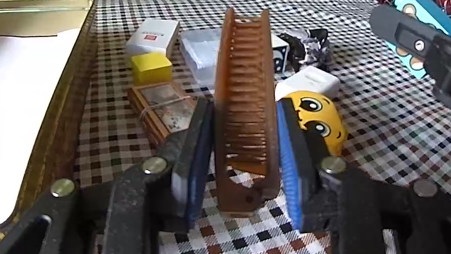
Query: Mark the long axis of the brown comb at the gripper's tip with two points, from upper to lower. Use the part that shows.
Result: (243, 9) and (247, 215)
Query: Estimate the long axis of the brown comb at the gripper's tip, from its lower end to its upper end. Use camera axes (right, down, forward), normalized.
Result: [0.02, -0.93, 0.37]
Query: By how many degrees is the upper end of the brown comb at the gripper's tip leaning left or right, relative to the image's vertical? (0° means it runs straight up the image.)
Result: 1 degree left
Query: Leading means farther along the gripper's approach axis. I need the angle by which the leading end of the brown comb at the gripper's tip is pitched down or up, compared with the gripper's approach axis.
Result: 35 degrees up
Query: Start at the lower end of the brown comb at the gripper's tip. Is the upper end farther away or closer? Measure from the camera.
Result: farther away
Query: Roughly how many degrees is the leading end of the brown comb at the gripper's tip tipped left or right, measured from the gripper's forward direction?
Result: 1 degree left
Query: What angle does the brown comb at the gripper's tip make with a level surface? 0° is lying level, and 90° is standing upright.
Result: 29 degrees
